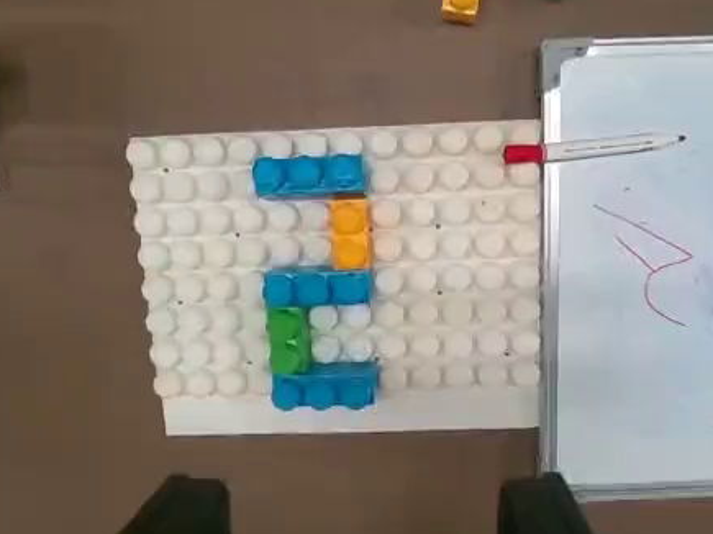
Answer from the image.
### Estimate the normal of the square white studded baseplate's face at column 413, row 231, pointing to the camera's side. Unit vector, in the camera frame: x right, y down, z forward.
(-0.11, 0.15, -0.98)

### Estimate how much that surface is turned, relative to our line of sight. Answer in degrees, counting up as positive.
-5

